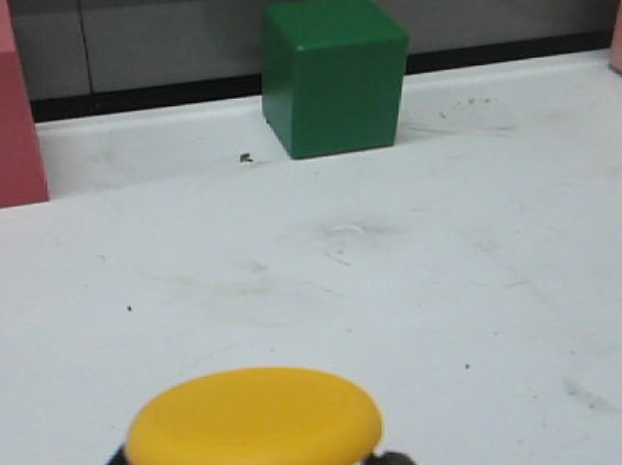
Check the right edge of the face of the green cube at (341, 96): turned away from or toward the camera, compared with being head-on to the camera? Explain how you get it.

Normal (right, down, forward): [0.29, 0.54, -0.79]
Result: away

